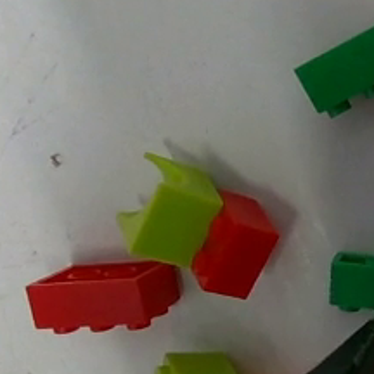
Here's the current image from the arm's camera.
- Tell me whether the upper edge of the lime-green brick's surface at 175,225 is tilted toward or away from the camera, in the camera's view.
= Toward
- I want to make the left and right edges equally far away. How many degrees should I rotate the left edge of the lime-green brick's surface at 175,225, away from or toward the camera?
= Turn it away from the camera by 3 degrees
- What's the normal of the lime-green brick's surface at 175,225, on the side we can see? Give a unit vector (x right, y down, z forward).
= x=0.07, y=0.32, z=-0.94
